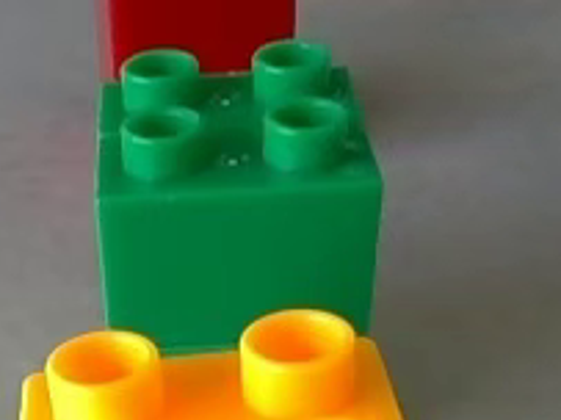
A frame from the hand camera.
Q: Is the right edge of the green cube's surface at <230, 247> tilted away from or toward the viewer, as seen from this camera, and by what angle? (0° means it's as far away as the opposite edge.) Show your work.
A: Normal (right, down, forward): [0.14, 0.46, -0.88]
Result: 7° away
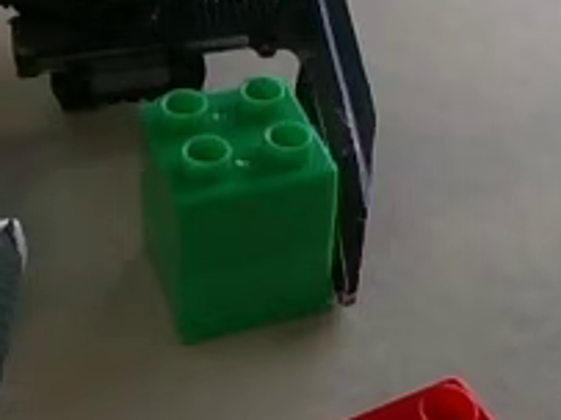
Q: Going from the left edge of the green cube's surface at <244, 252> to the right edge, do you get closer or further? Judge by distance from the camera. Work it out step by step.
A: Normal (right, down, forward): [0.31, 0.61, -0.73]
Result: further
